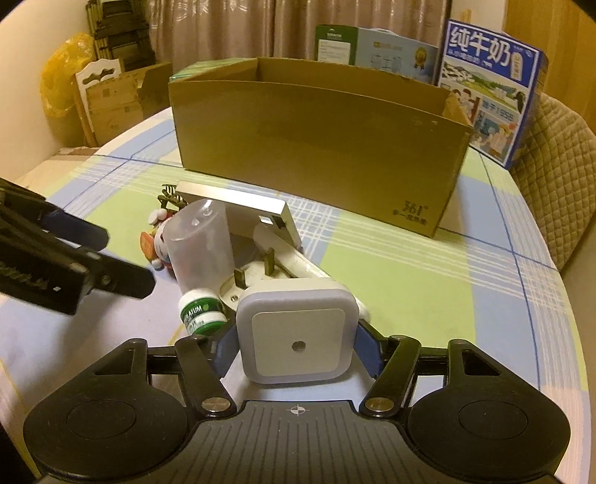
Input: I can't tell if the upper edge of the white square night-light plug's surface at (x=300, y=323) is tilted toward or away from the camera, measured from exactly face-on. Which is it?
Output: Toward.
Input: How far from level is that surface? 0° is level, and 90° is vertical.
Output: 64 degrees.
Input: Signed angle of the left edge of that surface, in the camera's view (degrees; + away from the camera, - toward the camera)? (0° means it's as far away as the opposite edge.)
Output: -9
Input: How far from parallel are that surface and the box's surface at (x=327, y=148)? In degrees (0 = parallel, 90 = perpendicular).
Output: 40 degrees.
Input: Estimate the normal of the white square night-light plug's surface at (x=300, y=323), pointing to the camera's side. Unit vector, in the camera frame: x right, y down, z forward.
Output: [0.12, 0.29, -0.95]
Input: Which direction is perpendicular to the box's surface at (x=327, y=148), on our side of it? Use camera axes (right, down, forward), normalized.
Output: [-0.40, 0.65, -0.65]
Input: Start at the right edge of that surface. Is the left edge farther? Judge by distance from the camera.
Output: Yes.
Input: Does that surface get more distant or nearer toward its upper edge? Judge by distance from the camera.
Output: Nearer.
